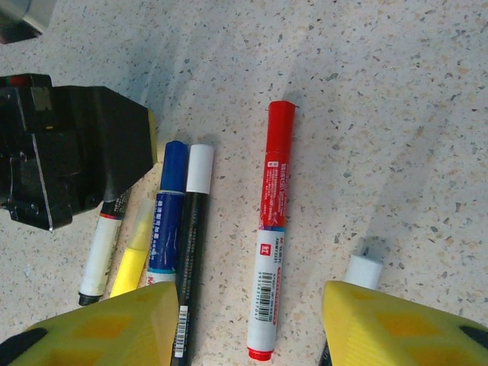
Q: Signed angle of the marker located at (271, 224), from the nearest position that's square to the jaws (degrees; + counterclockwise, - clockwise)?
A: -8
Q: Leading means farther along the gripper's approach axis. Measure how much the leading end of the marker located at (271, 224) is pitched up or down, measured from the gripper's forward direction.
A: 56° up
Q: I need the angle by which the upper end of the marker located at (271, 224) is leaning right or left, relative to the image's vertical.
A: 5° right
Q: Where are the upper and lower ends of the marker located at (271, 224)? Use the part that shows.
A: (283, 100) and (259, 360)
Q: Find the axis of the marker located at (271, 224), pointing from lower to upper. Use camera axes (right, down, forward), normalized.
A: (0.10, -0.98, 0.14)
